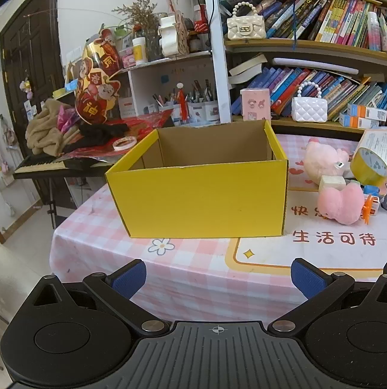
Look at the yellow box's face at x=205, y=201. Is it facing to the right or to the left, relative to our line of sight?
left
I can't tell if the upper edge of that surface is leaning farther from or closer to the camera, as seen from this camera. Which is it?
closer
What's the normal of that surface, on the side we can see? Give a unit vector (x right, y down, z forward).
(-0.18, 0.54, -0.82)
